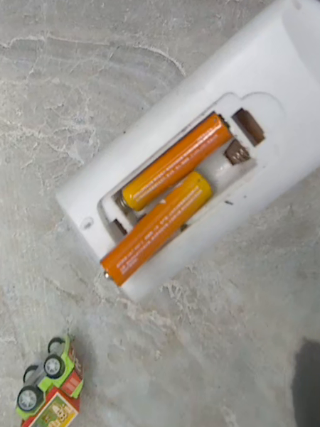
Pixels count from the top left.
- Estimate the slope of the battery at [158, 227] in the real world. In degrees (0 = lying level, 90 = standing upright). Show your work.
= Ends: right [206, 180]; left [108, 275]
Axis, left to right (right, down, forward): [0.74, -0.66, -0.08]
Up: [0.09, 0.07, -0.99]
Result: 6 degrees.
